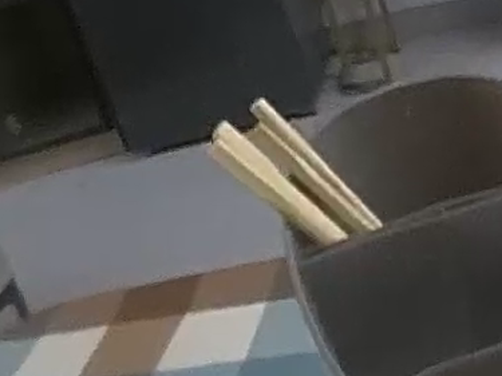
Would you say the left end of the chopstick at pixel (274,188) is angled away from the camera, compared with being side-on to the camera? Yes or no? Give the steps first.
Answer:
Ends: left (211,132); right (338,244)
Axis, right to left (right, down, forward): x=-0.73, y=-0.64, z=-0.25
Result: no
